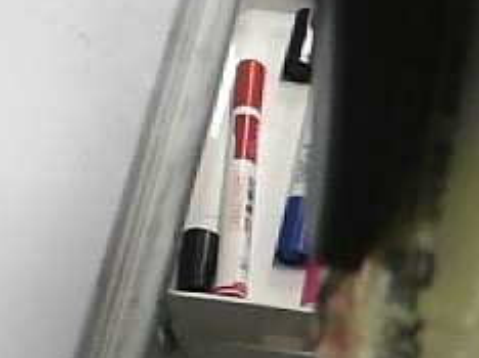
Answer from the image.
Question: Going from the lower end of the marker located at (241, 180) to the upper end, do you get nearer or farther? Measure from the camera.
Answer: farther

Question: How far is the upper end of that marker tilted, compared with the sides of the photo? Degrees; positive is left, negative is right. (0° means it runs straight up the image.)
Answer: -5

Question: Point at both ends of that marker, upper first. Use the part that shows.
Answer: (252, 59) and (231, 295)

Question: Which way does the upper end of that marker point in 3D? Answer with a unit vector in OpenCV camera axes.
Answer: (0.08, -0.80, 0.59)

